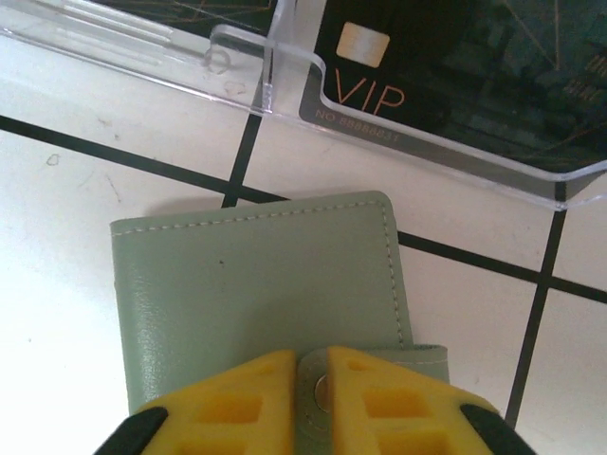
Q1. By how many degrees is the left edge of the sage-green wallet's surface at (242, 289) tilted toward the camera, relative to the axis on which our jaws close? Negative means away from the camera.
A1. 4

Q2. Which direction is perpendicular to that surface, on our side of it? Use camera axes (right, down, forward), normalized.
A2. x=0.05, y=-0.10, z=-0.99

